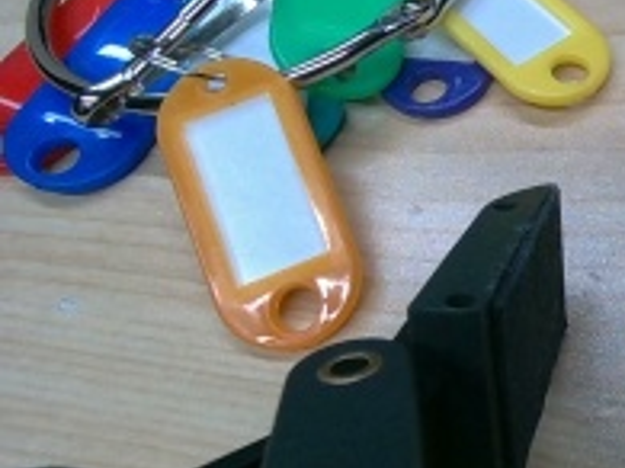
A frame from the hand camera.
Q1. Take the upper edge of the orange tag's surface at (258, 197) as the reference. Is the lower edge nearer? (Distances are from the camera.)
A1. yes

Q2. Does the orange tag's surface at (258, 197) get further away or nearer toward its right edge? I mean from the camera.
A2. nearer

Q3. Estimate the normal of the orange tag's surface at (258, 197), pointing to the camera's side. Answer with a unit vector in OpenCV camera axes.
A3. [-0.33, -0.18, -0.93]

